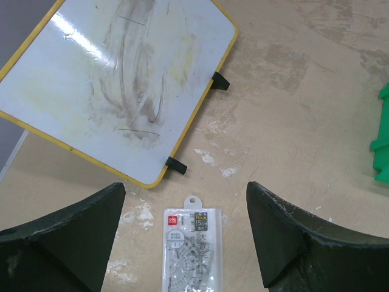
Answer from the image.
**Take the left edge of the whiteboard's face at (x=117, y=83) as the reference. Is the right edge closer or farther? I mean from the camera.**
farther

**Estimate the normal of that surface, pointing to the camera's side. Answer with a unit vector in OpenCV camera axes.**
(0.50, 0.02, -0.87)

